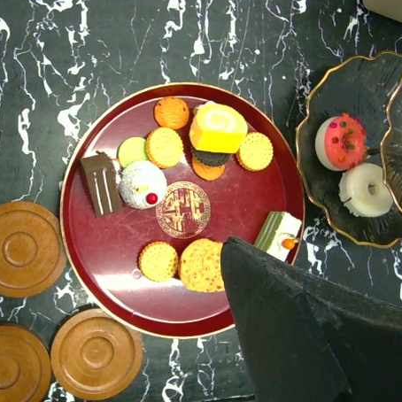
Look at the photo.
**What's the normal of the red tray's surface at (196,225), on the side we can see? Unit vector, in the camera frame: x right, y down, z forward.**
(0.38, 0.03, -0.92)

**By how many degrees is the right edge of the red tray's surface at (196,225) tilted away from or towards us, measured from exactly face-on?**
away by 22 deg

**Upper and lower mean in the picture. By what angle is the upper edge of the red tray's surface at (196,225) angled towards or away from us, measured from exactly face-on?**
towards by 6 deg

